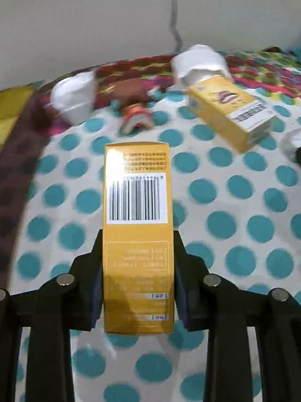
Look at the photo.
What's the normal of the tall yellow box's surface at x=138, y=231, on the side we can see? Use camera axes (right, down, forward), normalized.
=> x=0.01, y=-0.23, z=-0.97
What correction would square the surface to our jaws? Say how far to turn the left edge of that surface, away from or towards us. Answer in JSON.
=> {"turn": "towards", "degrees": 4}
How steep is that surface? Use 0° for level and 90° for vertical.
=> 15°
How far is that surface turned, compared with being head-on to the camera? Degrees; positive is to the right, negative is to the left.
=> -3
